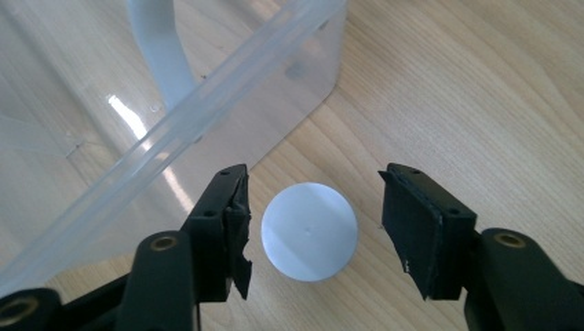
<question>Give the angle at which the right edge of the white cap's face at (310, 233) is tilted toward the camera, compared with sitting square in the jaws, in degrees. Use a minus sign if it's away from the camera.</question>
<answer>6</answer>
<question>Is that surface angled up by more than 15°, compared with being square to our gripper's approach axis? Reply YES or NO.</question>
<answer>YES</answer>
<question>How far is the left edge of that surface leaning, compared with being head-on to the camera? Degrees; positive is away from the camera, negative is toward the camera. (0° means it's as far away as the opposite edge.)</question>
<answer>2</answer>
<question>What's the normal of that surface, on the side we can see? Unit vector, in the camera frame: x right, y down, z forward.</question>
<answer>[-0.09, -0.17, -0.98]</answer>
